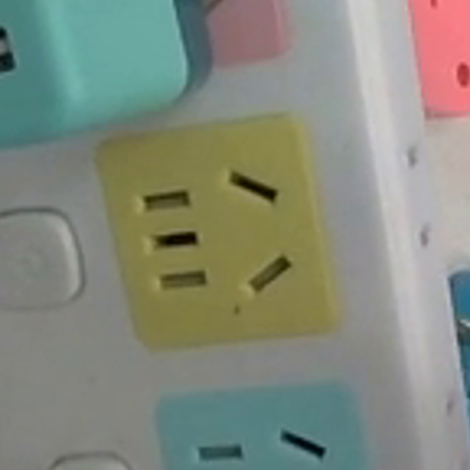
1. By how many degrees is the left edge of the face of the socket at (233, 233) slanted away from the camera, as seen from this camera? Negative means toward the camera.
16
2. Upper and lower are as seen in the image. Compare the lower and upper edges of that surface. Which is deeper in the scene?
lower
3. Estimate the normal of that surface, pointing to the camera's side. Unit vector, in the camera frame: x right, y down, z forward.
(-0.27, 0.28, -0.92)
